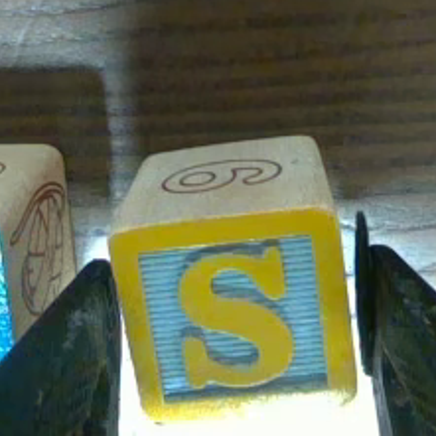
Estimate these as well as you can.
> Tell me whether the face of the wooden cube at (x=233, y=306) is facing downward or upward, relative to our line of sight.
down
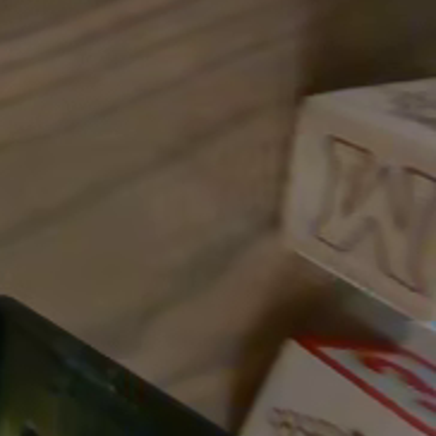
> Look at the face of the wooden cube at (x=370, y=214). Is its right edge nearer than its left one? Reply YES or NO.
YES
